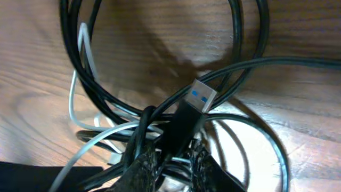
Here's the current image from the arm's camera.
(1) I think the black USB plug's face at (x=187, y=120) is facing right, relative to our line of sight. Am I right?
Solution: no
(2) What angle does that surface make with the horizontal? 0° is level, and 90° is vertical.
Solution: 8 deg
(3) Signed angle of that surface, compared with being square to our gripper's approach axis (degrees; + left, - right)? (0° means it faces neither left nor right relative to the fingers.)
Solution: 19
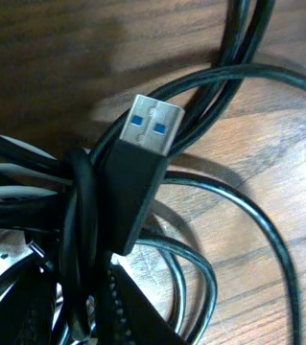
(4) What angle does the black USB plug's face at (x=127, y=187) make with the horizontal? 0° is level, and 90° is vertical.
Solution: 39 deg
